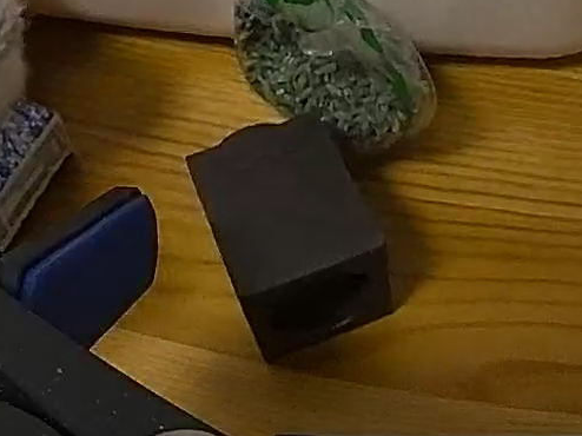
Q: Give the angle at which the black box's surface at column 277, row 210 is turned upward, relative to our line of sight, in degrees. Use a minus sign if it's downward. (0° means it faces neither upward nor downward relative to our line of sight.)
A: 33
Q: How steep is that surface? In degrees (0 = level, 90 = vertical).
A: 0 degrees
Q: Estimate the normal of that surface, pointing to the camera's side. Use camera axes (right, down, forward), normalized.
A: (-0.13, -0.53, -0.84)
